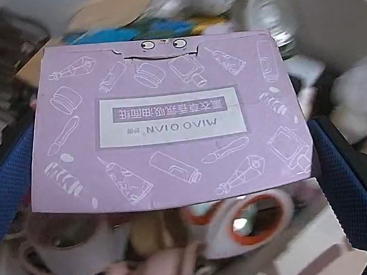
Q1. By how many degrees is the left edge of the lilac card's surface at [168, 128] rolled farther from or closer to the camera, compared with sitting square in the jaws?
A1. 2° closer

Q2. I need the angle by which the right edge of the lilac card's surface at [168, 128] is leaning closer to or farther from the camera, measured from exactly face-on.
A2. 1° farther

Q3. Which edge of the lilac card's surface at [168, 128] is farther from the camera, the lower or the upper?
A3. upper

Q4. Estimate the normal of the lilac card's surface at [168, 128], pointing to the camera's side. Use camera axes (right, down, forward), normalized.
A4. x=0.06, y=-0.32, z=-0.95

